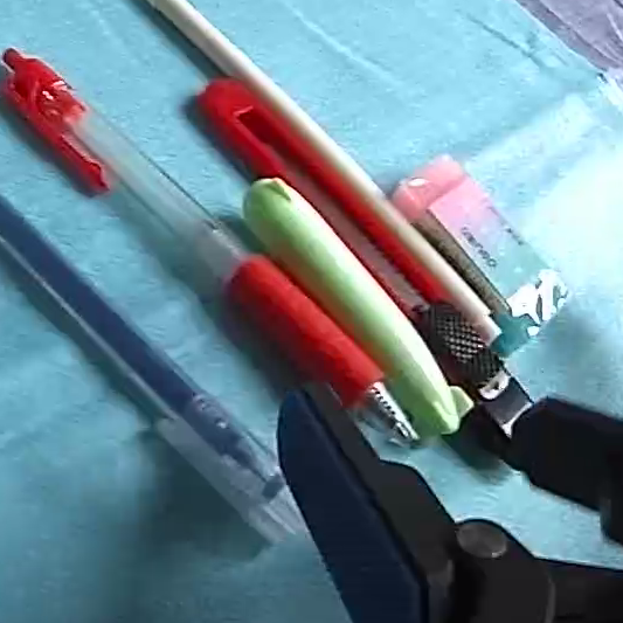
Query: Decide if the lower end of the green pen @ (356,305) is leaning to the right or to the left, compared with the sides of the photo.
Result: to the right
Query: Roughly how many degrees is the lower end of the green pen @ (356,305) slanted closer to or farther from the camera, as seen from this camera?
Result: 9 degrees closer to the camera
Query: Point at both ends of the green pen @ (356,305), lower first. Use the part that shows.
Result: (454,430) and (252,184)
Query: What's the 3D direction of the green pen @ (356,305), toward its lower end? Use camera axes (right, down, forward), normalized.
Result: x=0.63, y=0.76, z=-0.19
